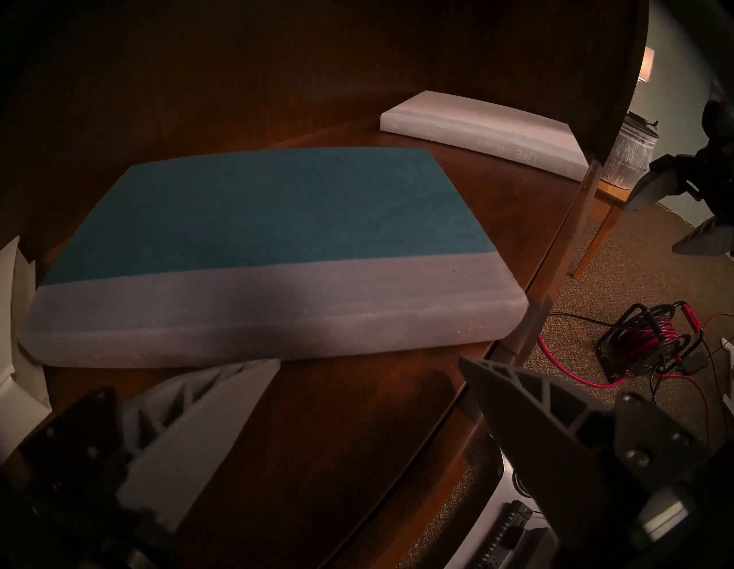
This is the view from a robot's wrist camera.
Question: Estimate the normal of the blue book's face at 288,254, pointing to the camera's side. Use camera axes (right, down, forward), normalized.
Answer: (0.06, -0.66, -0.75)

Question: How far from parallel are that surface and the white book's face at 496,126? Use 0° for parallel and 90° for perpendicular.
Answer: 2 degrees.

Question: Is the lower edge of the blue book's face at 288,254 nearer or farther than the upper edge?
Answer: Nearer.

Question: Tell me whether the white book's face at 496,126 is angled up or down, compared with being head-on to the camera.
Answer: Up.

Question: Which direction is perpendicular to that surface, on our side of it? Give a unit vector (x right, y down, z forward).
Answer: (0.03, -0.67, -0.74)

